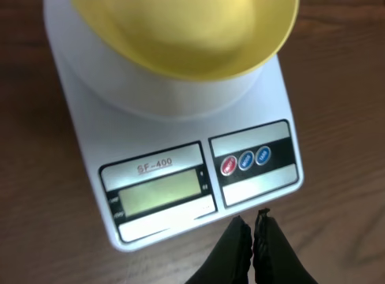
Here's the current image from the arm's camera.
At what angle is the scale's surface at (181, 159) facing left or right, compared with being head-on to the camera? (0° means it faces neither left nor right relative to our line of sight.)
Right by 6°
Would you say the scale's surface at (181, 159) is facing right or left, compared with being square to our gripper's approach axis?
Right
